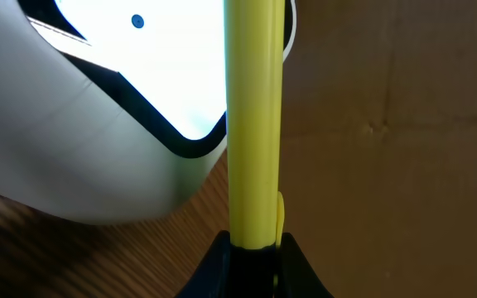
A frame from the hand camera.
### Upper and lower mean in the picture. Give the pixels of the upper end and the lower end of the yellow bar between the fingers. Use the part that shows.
column 253, row 0 and column 255, row 248

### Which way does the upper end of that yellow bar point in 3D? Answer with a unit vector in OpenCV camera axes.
x=-0.03, y=-0.94, z=-0.34

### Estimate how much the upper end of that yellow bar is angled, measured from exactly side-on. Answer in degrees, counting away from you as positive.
-19

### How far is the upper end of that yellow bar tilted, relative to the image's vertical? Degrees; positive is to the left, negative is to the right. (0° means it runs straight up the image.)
0

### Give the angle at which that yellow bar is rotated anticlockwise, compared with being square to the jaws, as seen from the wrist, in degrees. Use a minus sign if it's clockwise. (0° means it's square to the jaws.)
0

